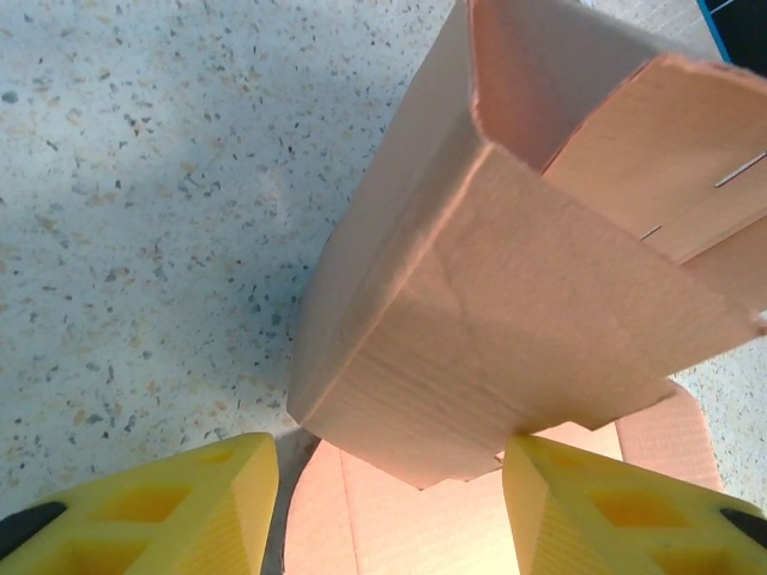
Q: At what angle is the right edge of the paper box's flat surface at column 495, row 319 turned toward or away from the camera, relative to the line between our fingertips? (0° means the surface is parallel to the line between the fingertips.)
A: Toward the camera by 12°.
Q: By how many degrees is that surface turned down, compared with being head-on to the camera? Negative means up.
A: 48
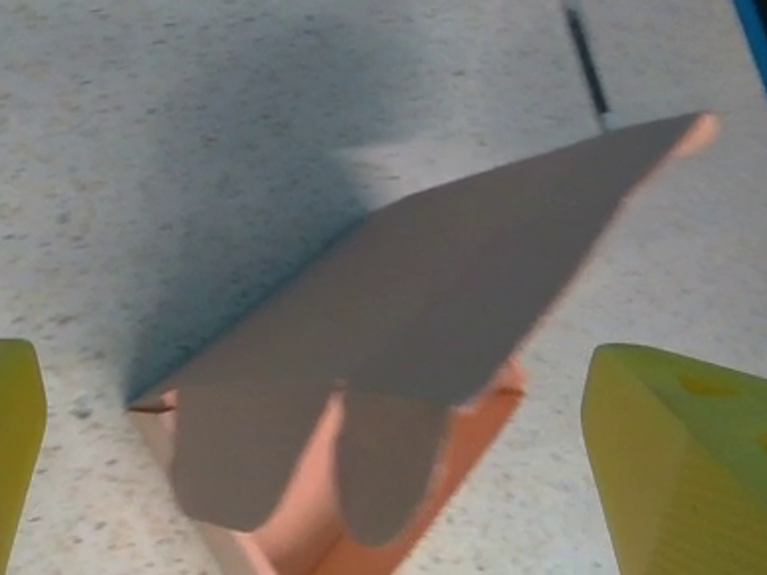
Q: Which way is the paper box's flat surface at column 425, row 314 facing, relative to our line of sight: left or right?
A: Left.
